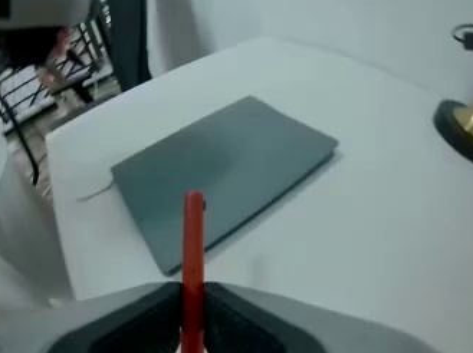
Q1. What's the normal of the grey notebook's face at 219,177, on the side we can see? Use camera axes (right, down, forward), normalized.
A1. (-0.04, -0.64, -0.76)

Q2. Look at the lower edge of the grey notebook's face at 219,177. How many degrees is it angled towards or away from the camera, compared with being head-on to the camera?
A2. Towards by 40°

